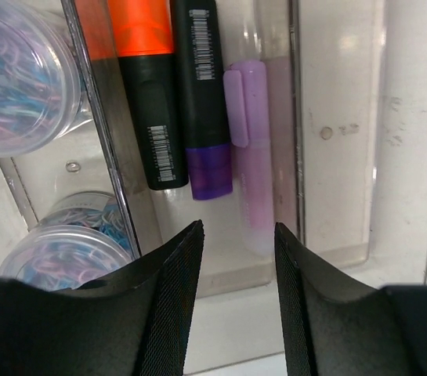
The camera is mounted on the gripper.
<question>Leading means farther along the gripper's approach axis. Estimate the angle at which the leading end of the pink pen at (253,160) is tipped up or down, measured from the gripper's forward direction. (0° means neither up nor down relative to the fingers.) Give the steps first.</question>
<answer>Ends: upper (245,60); lower (260,256)
Axis, lower to upper (right, down, forward): (-0.13, -0.90, -0.42)
Fingers: (0.09, -0.77, 0.64)
Result: 66° up</answer>
